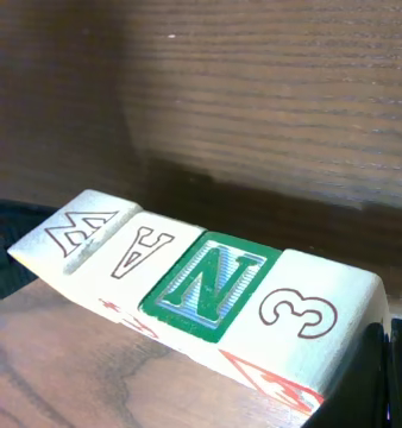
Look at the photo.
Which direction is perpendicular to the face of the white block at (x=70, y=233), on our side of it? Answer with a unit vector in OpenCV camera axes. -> [-0.43, -0.62, -0.65]
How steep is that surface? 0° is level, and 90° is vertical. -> 42°
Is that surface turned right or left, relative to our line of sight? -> Left
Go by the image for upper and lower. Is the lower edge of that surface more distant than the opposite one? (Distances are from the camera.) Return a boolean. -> False
